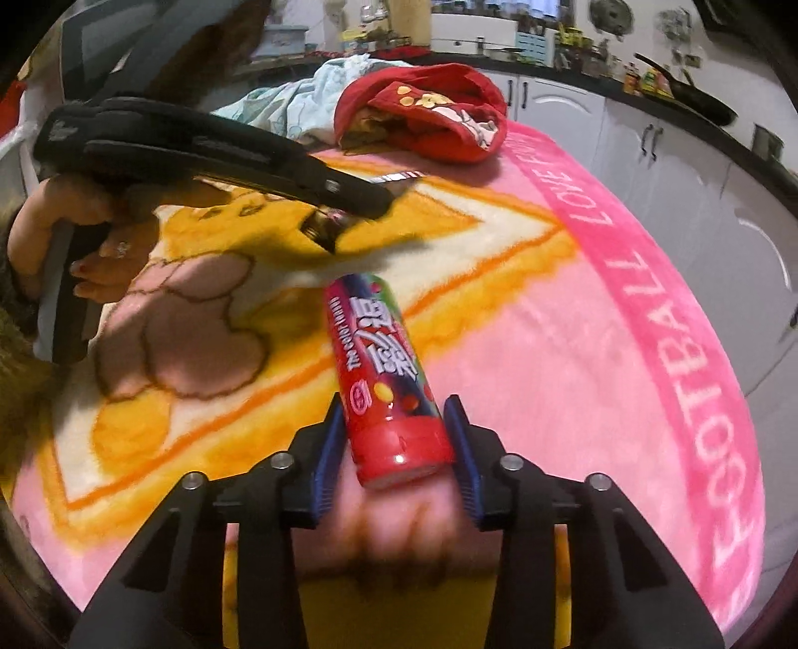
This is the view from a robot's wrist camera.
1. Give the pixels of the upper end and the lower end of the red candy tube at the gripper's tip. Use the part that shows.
(347, 274) and (415, 479)
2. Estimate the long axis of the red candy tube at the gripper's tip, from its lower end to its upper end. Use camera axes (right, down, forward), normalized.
x=-0.31, y=-0.74, z=0.59
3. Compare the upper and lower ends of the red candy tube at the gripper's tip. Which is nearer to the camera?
lower
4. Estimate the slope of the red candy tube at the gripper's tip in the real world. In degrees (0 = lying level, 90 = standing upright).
3 degrees
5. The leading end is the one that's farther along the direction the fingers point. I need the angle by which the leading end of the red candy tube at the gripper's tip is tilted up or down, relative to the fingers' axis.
up by 37 degrees
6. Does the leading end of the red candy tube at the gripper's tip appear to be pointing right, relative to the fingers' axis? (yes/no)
no
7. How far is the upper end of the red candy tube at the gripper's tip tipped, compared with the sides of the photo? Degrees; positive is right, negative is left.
-18
